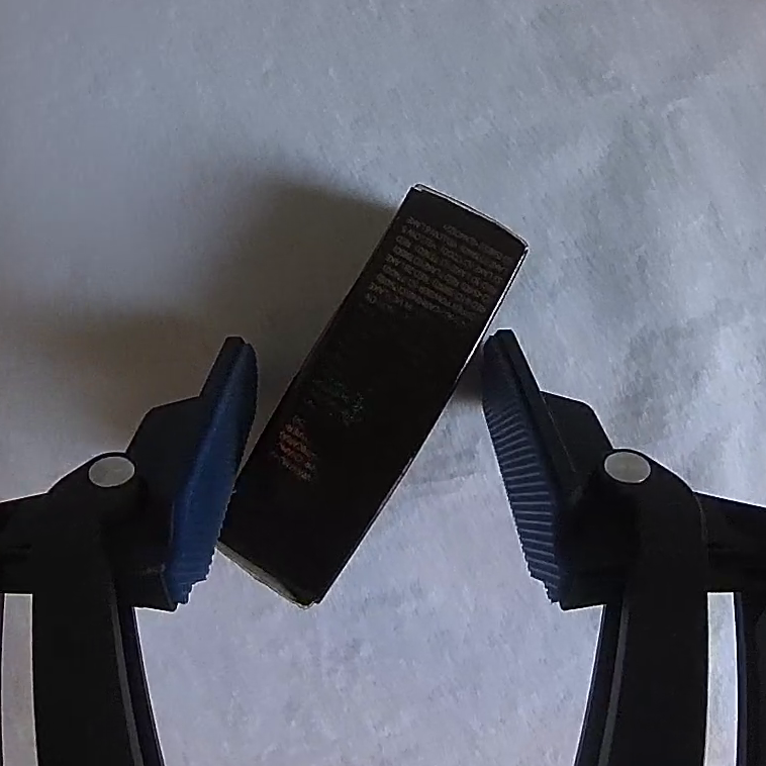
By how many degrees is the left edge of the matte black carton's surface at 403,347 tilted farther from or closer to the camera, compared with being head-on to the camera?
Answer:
Farther by 4°.
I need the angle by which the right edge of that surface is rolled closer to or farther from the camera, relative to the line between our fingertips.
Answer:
Closer by 7°.
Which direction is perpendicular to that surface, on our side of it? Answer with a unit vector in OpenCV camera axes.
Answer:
[-0.10, 0.03, -1.00]
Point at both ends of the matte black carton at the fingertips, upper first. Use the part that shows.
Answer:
474,209 and 260,584
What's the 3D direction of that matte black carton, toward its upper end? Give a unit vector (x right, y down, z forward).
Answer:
[0.48, -0.87, -0.03]
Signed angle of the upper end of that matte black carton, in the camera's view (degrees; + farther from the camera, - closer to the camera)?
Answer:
-4
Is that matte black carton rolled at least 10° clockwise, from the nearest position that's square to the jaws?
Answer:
Yes.
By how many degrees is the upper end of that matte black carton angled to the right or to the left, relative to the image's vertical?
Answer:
Right by 30°.
